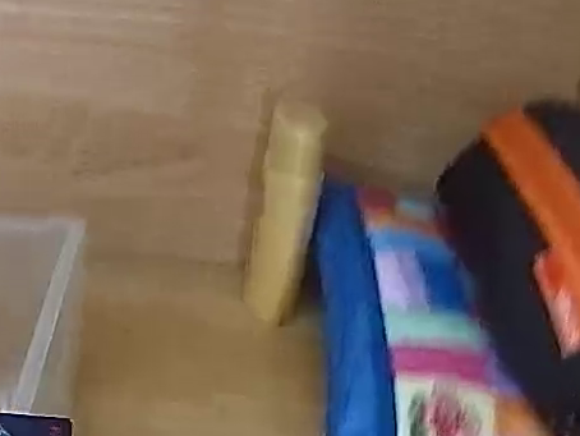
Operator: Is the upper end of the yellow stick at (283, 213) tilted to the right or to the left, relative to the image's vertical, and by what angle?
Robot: right by 9°
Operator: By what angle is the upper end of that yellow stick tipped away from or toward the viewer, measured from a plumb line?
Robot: toward by 1°
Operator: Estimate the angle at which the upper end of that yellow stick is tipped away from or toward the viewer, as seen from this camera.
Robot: toward by 28°
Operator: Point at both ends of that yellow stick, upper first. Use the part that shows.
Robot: (298, 103) and (264, 324)
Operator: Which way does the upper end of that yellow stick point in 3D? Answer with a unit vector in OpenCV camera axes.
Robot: [0.15, -0.87, -0.47]
